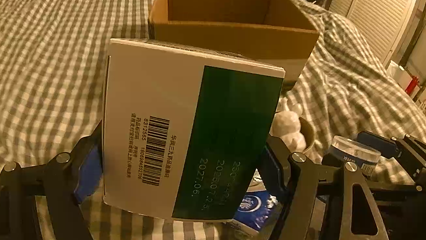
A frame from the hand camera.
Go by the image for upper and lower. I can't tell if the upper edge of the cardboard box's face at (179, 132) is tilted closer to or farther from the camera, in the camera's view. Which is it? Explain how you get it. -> Normal (right, down, forward): x=0.13, y=0.38, z=-0.92
Result: Closer to the camera.
